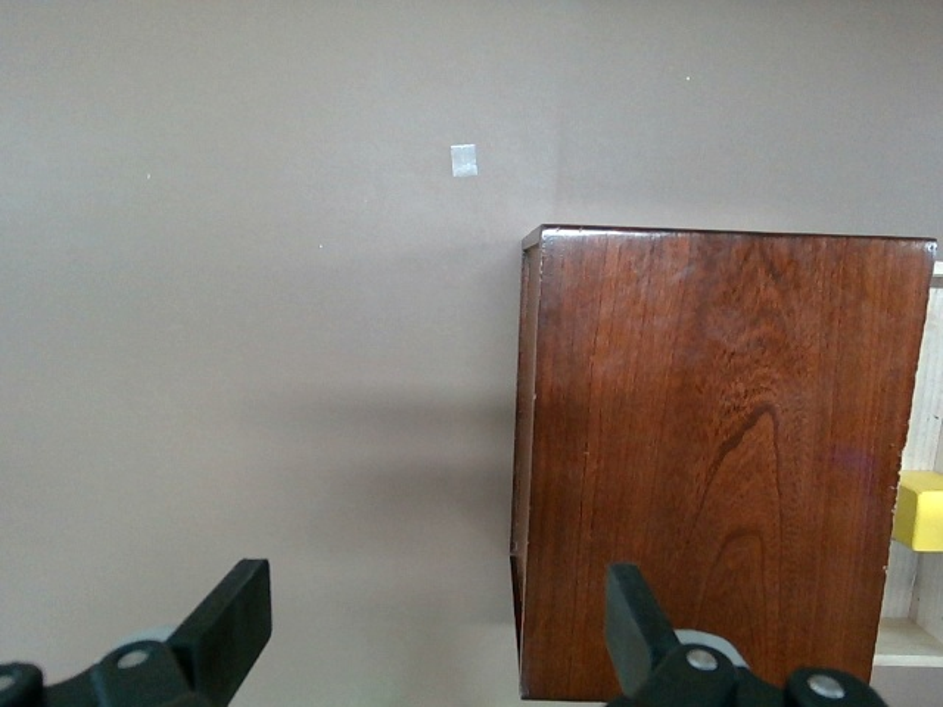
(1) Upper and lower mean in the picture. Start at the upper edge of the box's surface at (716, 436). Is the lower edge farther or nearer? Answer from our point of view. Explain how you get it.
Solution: Normal (right, down, forward): [-0.02, 0.15, -0.99]
Result: farther
